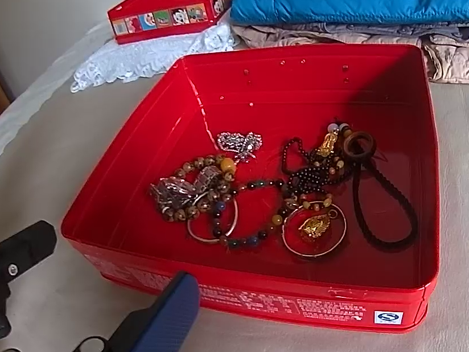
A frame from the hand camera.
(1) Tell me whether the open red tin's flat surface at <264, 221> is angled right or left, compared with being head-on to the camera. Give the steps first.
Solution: Normal (right, down, forward): (-0.30, -0.66, -0.69)
Result: Left.
